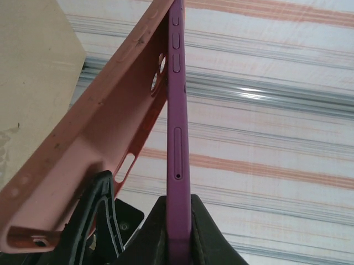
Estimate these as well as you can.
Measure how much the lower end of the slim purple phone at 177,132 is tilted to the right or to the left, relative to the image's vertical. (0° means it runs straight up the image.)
To the right by 1°.
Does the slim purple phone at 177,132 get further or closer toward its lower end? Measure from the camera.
Closer.
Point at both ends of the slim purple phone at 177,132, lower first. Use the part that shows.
179,264 and 175,0
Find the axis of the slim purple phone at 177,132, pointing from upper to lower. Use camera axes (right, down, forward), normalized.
(0.01, 0.91, -0.42)
